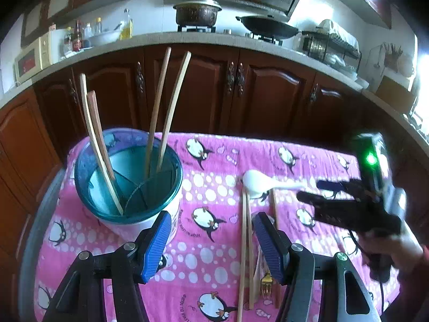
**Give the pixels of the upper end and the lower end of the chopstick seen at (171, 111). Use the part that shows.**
(189, 51) and (158, 172)

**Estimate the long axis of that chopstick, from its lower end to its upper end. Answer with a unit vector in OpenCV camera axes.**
x=0.28, y=-0.92, z=-0.26

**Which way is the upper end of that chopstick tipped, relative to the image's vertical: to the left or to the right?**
to the right

